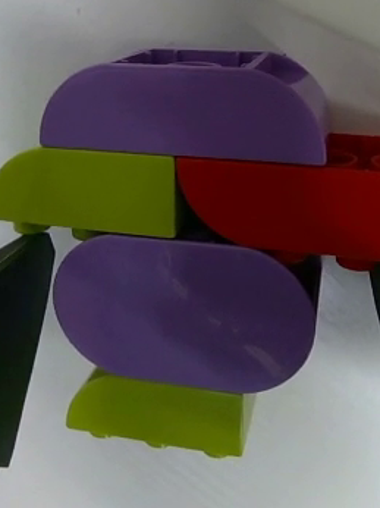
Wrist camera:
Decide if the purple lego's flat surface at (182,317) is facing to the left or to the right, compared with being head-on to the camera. left
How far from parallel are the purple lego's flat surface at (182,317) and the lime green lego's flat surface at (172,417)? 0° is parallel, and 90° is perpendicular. 1°
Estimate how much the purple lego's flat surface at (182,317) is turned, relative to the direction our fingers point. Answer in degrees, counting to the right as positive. -15
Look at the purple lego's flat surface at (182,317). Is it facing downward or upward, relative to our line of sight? down
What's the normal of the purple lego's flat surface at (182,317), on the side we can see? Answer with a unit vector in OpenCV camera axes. (-0.26, 0.40, -0.88)
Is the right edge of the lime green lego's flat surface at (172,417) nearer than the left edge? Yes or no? yes
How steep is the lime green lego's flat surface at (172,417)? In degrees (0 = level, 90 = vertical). 1°
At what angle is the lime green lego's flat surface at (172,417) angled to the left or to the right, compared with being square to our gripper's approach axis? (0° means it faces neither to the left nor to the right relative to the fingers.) 16° left
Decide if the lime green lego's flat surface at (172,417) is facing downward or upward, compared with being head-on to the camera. down
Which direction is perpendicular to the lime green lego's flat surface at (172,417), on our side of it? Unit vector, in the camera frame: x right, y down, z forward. (-0.28, 0.41, -0.87)
